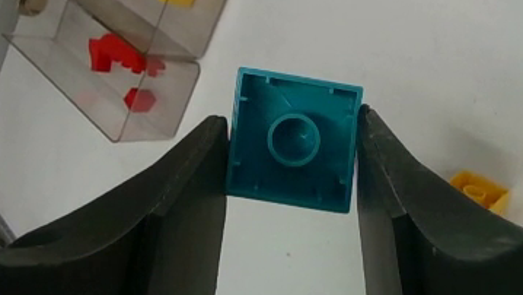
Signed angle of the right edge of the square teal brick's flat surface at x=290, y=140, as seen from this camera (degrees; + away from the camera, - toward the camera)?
-3
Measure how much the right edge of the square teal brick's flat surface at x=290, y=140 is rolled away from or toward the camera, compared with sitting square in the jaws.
0°.
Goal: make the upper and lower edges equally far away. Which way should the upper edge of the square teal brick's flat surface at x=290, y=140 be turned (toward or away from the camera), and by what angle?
Turn it away from the camera by 3°.
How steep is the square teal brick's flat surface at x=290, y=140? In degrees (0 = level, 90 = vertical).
34°.
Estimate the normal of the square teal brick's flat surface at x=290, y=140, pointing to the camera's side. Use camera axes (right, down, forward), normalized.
[-0.10, 0.07, -0.99]
